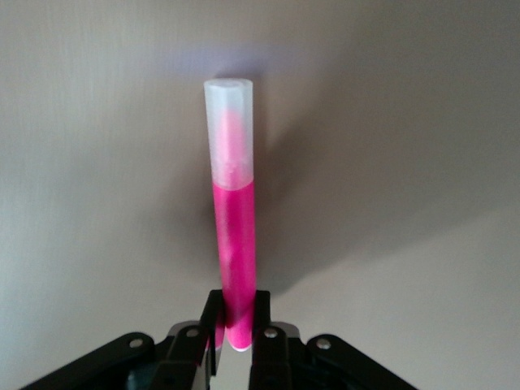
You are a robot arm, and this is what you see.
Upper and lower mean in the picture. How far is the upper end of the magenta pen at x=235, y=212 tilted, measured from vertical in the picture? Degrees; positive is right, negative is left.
-3
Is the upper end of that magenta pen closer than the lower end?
yes
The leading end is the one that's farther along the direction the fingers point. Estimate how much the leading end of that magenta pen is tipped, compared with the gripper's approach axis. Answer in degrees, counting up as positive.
-72
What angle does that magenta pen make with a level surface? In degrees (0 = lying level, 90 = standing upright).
8°
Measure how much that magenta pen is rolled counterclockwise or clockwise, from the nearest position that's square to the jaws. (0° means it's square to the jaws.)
counterclockwise by 1°
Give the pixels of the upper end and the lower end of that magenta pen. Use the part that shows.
x=227, y=78 and x=243, y=350
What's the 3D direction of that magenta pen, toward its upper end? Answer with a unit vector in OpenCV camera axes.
x=-0.02, y=-0.91, z=-0.42
